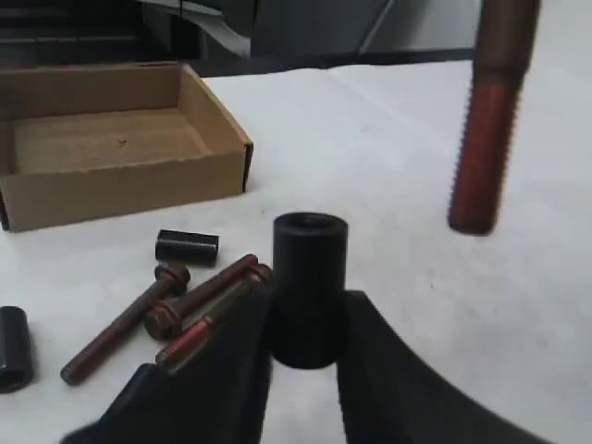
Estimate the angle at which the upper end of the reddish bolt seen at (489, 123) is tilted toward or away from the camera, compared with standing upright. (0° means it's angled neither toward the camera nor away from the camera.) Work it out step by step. Ends: upper (509, 0); lower (471, 235)
Axis, lower to upper (right, down, forward): (-0.03, -0.88, -0.47)
Up: (0.14, -0.79, -0.60)
Result: 4° away
